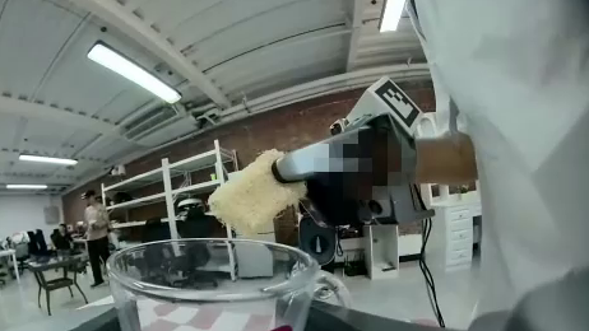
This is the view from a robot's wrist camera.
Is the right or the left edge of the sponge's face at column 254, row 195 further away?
the right edge
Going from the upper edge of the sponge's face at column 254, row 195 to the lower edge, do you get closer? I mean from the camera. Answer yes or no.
yes
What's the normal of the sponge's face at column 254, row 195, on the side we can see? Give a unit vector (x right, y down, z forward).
[0.57, -0.43, -0.70]
